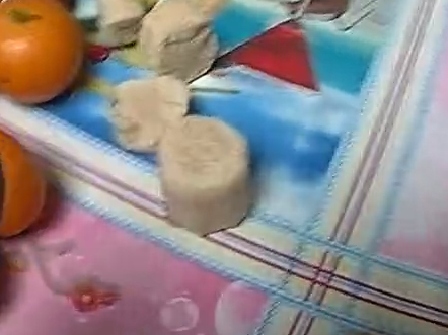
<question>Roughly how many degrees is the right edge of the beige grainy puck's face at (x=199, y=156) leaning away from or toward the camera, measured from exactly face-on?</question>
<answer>Toward by 7°.</answer>
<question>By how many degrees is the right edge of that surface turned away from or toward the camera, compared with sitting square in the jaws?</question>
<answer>Toward by 2°.</answer>
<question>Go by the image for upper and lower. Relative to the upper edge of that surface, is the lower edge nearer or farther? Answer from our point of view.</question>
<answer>Nearer.</answer>
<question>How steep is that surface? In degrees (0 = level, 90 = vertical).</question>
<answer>5°.</answer>
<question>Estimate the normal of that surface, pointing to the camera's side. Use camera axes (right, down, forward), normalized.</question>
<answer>x=-0.07, y=-0.43, z=-0.90</answer>
